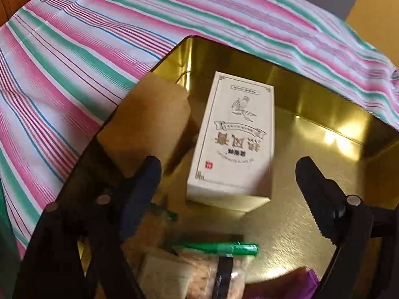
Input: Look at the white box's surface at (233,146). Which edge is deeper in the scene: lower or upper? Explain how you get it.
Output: Normal (right, down, forward): (0.09, -0.40, -0.91)
Result: the upper edge
